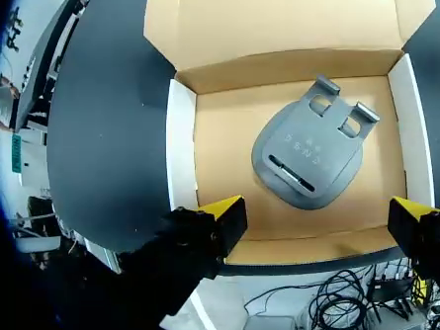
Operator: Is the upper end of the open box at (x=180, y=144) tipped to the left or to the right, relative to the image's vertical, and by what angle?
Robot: 0°
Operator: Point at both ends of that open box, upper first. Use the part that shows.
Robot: (x=184, y=80) and (x=184, y=208)
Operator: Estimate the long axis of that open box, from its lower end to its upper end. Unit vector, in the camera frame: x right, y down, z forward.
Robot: [-0.04, -1.00, 0.04]
